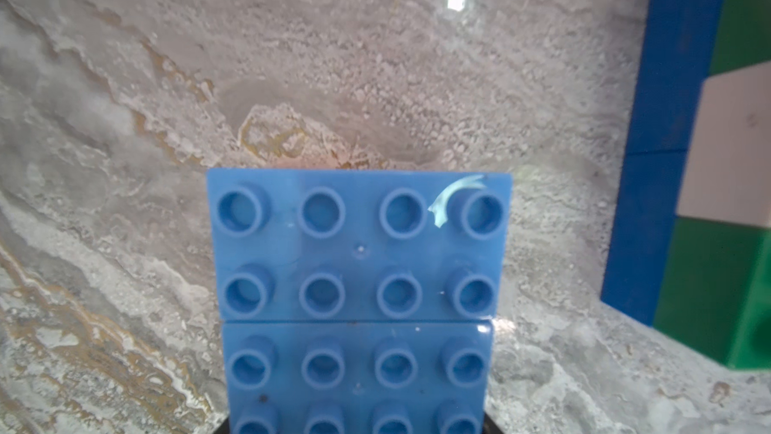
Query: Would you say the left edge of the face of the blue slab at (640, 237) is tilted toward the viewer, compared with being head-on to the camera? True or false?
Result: false
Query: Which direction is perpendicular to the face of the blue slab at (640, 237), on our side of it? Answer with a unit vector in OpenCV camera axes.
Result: [-1.00, 0.02, -0.06]
